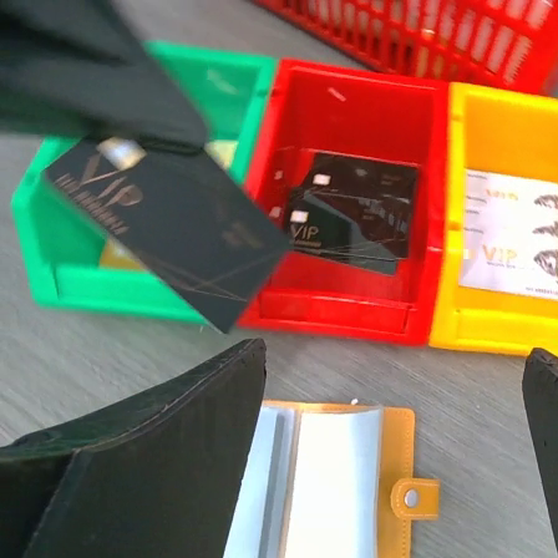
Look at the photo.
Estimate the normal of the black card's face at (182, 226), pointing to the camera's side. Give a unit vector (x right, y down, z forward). (0.52, 0.05, -0.86)
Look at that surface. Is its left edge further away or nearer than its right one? Nearer.
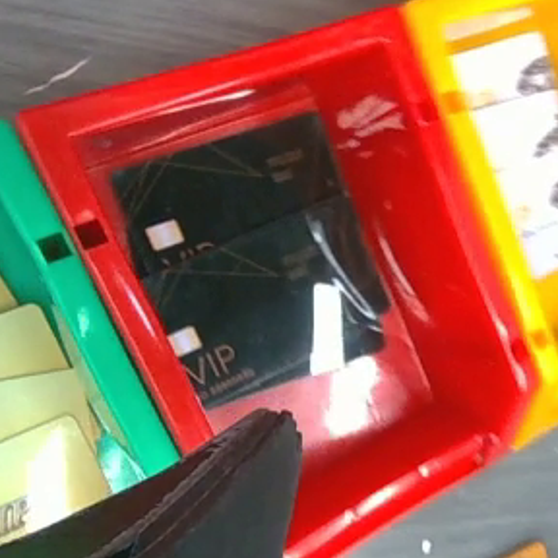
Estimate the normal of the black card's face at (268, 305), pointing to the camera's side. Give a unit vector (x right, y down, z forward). (0.27, -0.01, -0.96)
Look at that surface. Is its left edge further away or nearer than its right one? Nearer.
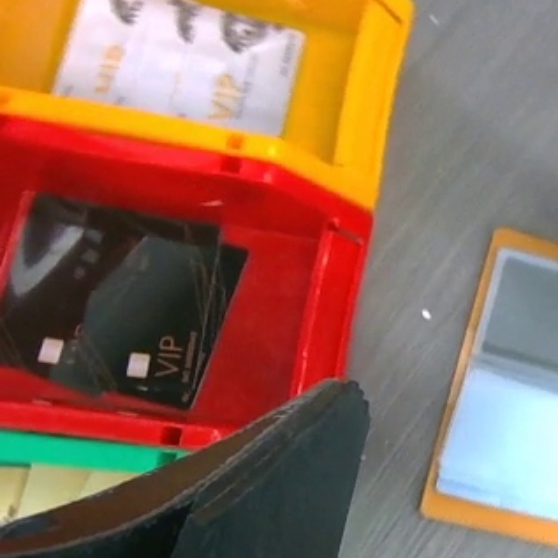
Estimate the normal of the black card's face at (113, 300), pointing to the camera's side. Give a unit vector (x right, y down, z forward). (-0.16, -0.20, -0.97)
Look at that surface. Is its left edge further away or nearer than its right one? Further away.
